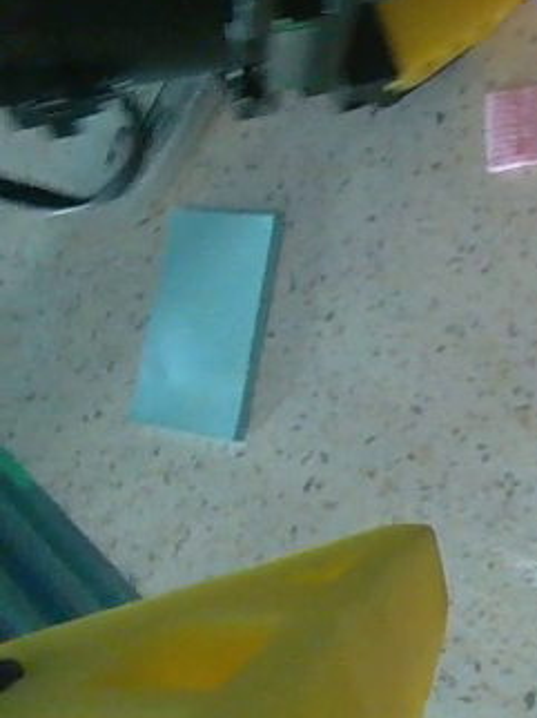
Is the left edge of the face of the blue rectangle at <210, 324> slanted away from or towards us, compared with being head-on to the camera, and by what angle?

away by 51 degrees

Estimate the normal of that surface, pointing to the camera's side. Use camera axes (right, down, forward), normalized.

(-0.74, -0.07, -0.66)

